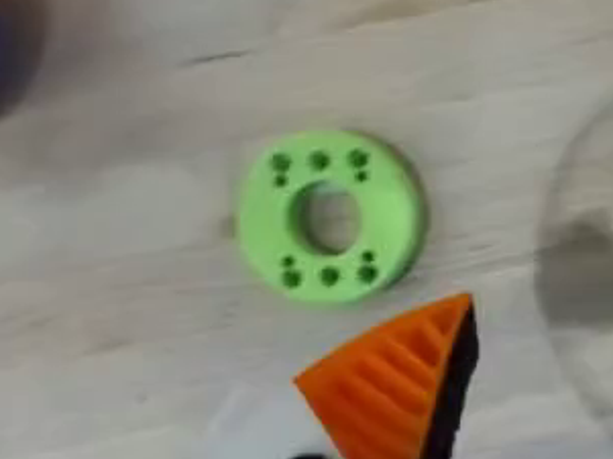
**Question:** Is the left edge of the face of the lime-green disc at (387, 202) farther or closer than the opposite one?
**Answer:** Farther

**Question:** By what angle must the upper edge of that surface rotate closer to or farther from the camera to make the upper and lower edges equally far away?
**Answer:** Turn it 1 deg farther from the camera

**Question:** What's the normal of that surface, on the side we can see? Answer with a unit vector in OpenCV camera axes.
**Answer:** x=-0.38, y=0.05, z=-0.92

